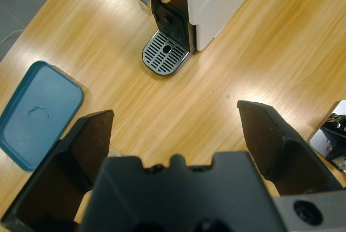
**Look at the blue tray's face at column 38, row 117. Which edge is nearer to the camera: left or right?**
the right edge

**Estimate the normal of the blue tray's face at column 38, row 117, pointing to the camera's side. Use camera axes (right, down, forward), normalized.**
(-0.15, -0.10, -0.98)

